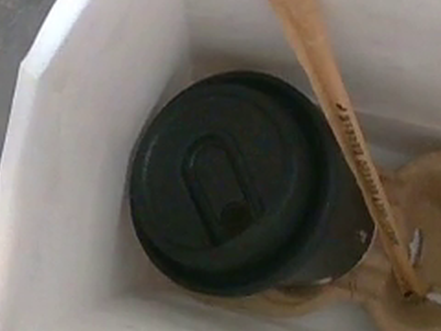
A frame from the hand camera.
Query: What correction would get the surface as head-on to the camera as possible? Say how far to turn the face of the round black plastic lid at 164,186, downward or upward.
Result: turn it 10° downward
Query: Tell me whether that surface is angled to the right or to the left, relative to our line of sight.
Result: to the left
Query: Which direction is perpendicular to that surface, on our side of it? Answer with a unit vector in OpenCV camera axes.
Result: [-0.37, -0.18, -0.91]
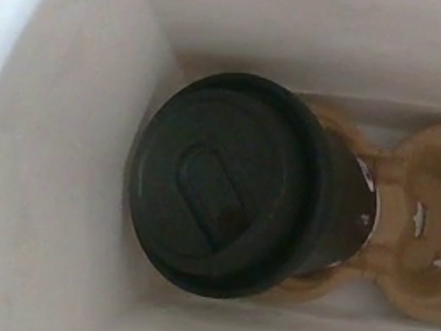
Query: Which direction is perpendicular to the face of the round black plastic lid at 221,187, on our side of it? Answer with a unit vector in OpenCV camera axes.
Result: [-0.43, -0.12, -0.89]
